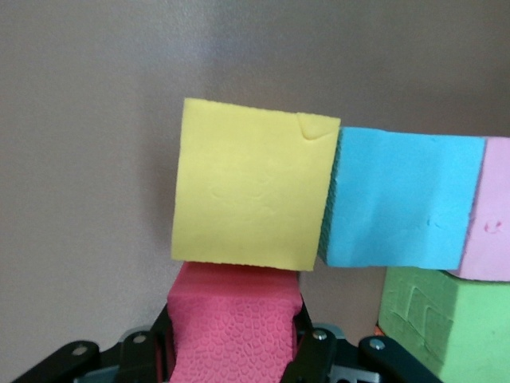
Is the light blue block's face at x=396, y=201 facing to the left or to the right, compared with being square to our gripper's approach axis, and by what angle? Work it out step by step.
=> Normal (right, down, forward): (0.06, 0.18, -0.98)
Fingers: (0.00, -0.11, 0.99)
Result: right by 3 degrees
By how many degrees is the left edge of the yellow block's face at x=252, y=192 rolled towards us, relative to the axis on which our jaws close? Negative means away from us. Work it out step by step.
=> Normal (right, down, forward): (0.08, 0.17, -0.98)
Line between the fingertips: (1.00, -0.01, 0.00)
Result: 4
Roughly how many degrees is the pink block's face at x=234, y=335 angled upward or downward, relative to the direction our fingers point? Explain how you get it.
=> Normal (right, down, forward): (0.03, 0.11, -0.99)
Fingers: (0.00, -0.11, 0.99)
Result: 0 degrees
